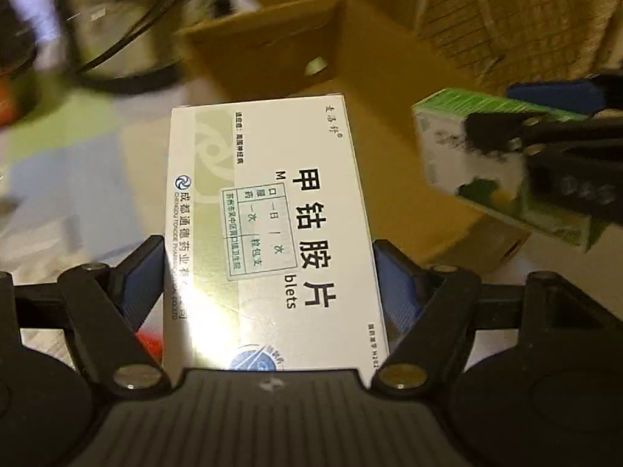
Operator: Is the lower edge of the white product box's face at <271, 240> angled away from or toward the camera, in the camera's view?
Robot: toward
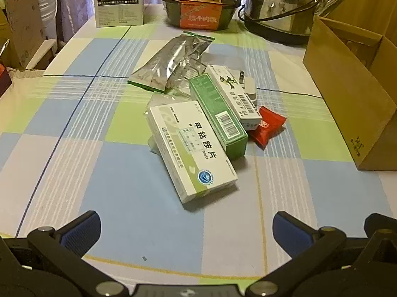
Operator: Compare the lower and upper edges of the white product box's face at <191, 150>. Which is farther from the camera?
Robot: upper
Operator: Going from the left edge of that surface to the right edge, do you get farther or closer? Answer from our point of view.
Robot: farther
